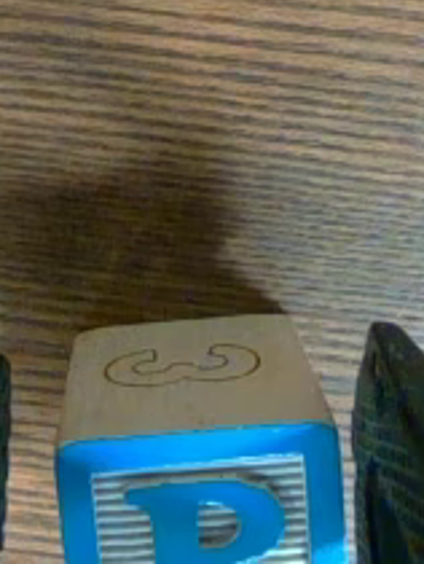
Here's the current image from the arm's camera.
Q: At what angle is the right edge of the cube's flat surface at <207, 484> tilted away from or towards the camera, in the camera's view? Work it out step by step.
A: Normal (right, down, forward): [0.04, 0.27, -0.96]
Result: away by 2°
